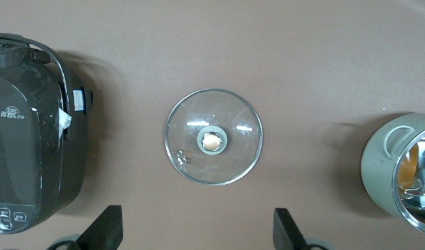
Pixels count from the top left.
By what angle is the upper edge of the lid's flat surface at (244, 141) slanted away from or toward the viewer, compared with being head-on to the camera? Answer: 9° toward
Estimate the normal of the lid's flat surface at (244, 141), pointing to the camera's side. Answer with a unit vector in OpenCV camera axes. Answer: (-0.05, 0.09, -0.99)
